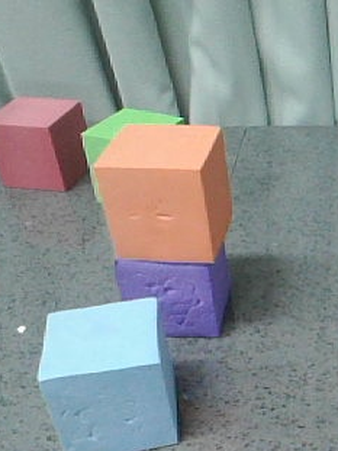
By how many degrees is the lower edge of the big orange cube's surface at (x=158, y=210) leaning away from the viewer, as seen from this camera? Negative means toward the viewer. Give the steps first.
Normal (right, down, forward): [-0.24, 0.52, -0.82]
Result: 31
